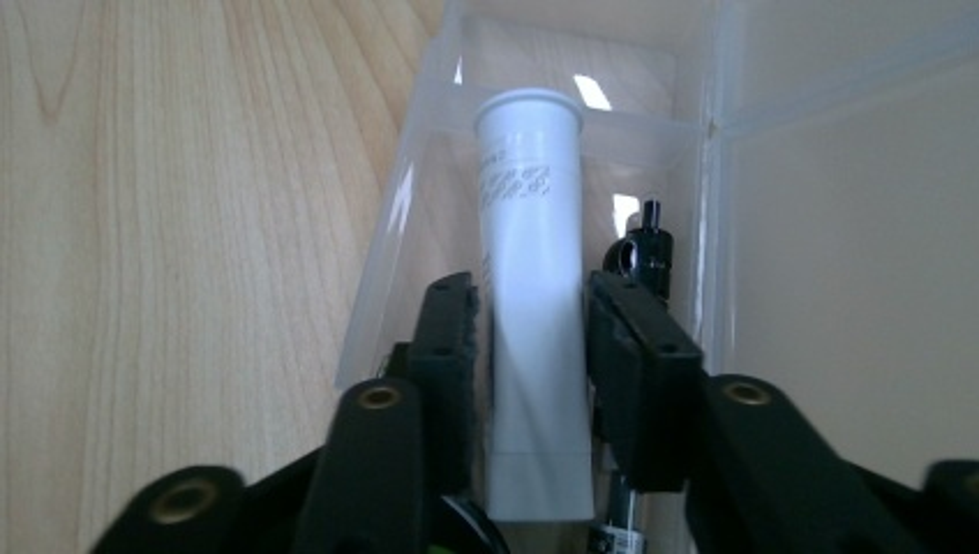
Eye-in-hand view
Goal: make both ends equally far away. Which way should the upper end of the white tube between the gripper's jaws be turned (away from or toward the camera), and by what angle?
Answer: turn it 22° toward the camera
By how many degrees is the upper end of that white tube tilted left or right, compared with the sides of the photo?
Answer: 2° left
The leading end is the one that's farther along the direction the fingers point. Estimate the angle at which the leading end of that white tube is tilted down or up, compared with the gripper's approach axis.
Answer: 51° up
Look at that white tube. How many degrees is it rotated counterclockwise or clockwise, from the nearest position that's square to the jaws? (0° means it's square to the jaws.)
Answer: 1° counterclockwise
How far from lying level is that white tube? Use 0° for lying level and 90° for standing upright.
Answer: 4°
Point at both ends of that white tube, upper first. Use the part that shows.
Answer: x=526, y=90 and x=544, y=520
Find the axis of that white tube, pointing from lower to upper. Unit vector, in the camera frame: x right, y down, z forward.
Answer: (-0.01, -0.93, 0.36)
